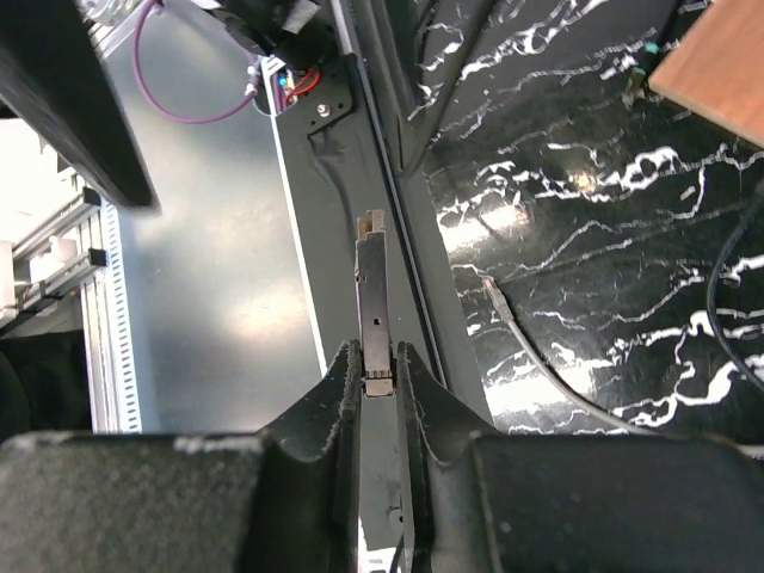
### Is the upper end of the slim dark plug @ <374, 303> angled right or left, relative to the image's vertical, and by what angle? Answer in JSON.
{"direction": "left", "degrees": 3}

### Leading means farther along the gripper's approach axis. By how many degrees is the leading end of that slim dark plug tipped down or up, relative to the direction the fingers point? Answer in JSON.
{"direction": "up", "degrees": 68}

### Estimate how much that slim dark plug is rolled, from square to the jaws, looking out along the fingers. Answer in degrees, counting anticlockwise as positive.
2

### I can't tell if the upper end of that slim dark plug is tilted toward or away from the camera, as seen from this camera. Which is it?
toward

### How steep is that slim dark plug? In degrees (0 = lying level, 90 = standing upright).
29 degrees

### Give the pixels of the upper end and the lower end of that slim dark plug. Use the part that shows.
<369, 210> and <379, 397>

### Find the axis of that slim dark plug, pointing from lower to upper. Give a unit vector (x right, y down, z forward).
[-0.04, -0.89, -0.45]

